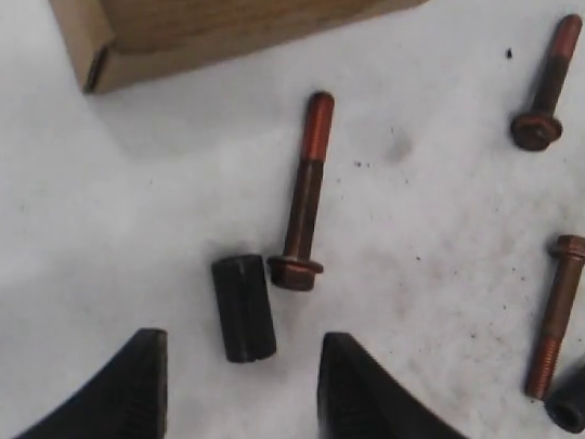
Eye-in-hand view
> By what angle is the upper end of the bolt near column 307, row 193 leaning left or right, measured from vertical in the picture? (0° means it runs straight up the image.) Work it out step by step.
Ends: upper column 322, row 92; lower column 292, row 290
Result: right by 9°
